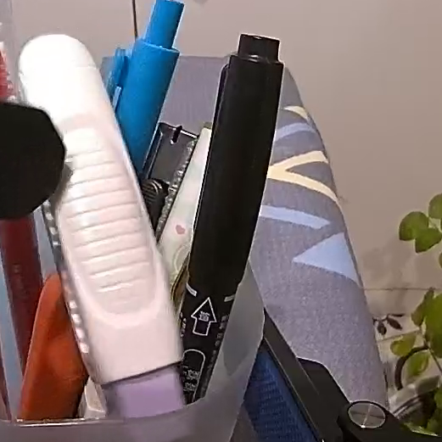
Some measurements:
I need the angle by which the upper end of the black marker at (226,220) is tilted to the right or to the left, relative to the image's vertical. 12° to the right.
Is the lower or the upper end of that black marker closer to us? The upper end.
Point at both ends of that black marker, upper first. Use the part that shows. (258,36) and (181,400)
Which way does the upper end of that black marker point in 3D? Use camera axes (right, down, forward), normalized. x=0.19, y=-0.93, z=-0.32
